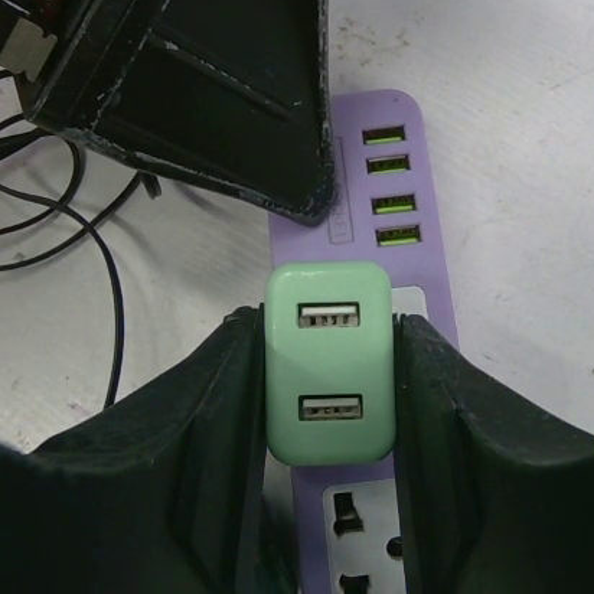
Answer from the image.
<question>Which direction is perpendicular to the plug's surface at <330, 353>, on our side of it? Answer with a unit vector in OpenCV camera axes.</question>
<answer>[-0.06, -0.16, -0.99]</answer>
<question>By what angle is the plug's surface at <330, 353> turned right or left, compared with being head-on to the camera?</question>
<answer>Left by 1°</answer>
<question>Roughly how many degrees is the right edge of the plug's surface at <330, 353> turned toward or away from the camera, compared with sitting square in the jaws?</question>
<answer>0°</answer>
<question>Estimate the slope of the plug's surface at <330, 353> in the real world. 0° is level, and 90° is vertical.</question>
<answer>2°</answer>
